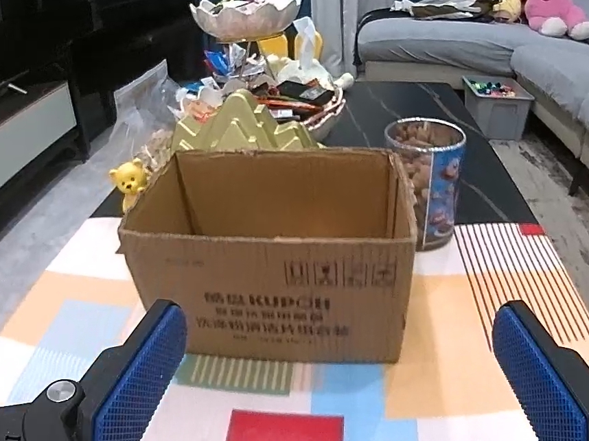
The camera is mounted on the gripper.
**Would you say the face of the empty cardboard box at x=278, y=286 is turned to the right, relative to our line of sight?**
Nope.

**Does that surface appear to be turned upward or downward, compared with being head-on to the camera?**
Down.

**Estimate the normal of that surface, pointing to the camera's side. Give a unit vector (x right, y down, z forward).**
(-0.12, 0.59, -0.80)

